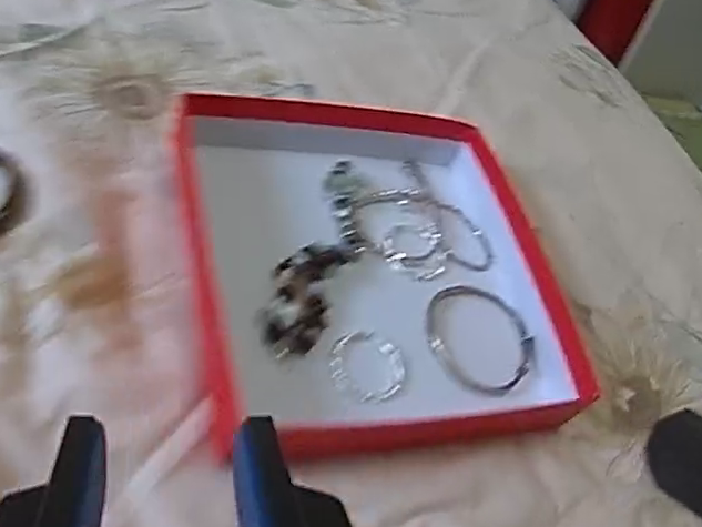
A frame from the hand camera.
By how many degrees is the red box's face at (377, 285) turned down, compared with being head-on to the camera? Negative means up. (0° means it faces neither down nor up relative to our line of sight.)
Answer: -38
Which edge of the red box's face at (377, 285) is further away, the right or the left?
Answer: right
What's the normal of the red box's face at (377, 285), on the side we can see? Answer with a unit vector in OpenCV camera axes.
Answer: [0.37, -0.59, -0.72]
